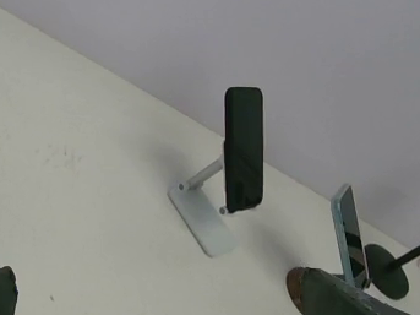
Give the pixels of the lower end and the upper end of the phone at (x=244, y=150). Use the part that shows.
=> (x=245, y=212) and (x=242, y=87)
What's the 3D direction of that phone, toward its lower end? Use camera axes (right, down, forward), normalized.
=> x=0.04, y=0.99, z=0.15
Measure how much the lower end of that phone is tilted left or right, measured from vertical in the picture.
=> Right by 1 degree.
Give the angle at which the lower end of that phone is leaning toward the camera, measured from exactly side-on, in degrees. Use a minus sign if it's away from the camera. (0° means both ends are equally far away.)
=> -8
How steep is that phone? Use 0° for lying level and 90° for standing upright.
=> 42 degrees.
